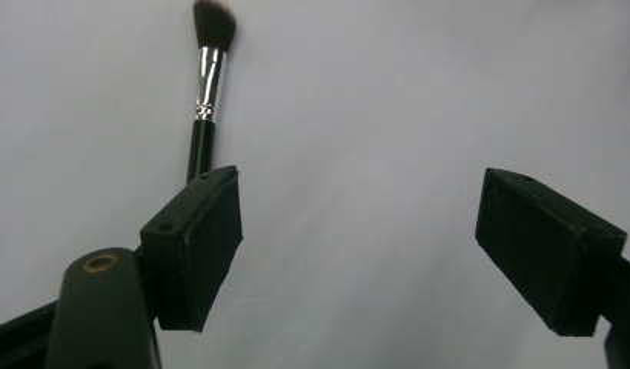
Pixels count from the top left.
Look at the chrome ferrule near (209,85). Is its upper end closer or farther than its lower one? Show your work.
Ends: upper (214,47); lower (205,120)
Axis, lower to upper (right, down, forward): x=0.04, y=-0.98, z=0.22
Result: Farther.
